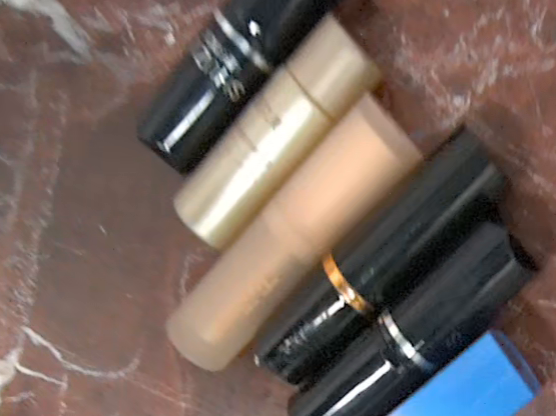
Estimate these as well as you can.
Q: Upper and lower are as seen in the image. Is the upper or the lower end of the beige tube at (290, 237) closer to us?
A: Upper.
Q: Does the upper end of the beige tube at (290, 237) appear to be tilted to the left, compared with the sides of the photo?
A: Nope.
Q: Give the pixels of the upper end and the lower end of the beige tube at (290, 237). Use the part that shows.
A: (390, 117) and (188, 359)
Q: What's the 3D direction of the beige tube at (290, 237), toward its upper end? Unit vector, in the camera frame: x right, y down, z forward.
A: [0.63, -0.72, -0.29]
